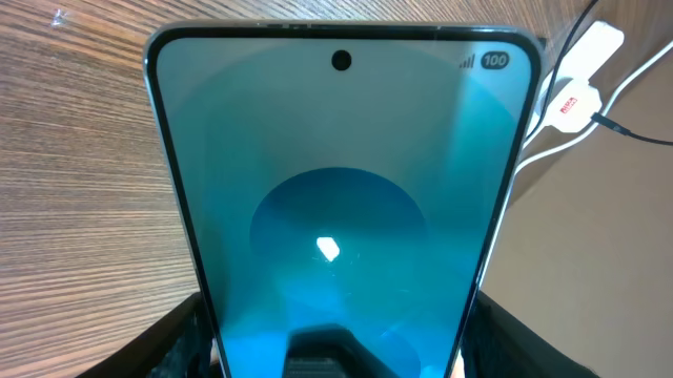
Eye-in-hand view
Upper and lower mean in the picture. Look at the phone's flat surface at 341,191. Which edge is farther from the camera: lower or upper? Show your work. Normal (right, down, forward): (-0.03, 0.42, -0.91)
Result: Lower.
